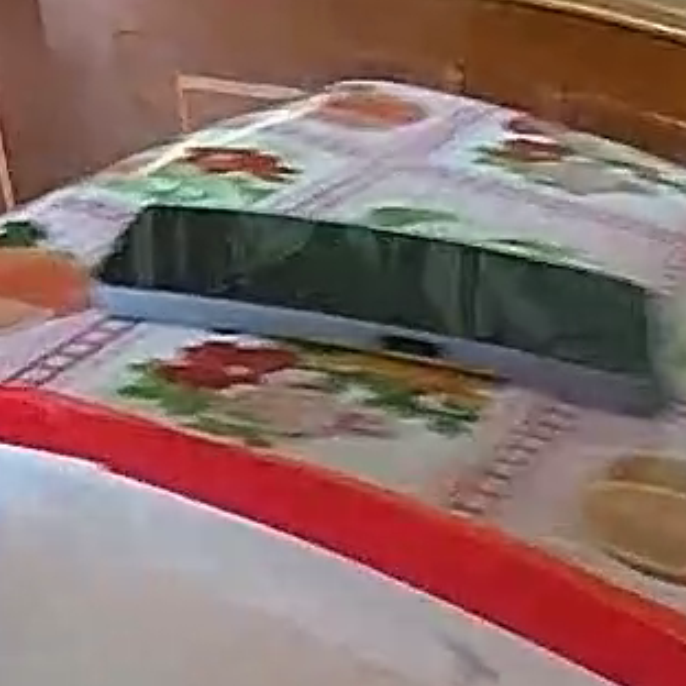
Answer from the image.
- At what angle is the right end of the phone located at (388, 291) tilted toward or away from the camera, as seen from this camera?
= Toward the camera by 5 degrees.
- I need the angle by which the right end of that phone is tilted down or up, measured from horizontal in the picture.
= Down by 10 degrees.
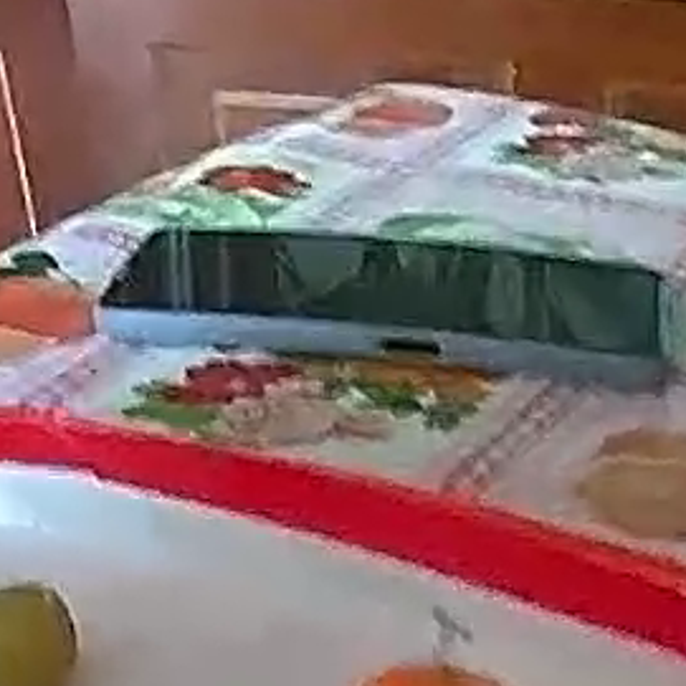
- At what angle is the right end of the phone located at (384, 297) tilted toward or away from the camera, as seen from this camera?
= Toward the camera by 7 degrees.
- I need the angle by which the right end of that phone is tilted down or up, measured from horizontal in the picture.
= Down by 4 degrees.
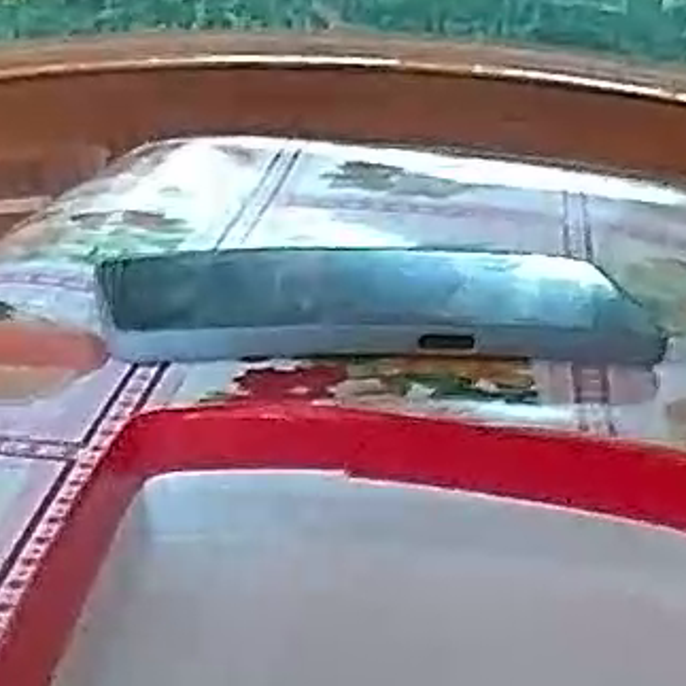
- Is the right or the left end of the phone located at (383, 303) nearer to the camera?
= The left end.
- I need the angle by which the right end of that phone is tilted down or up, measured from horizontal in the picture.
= Down by 1 degree.
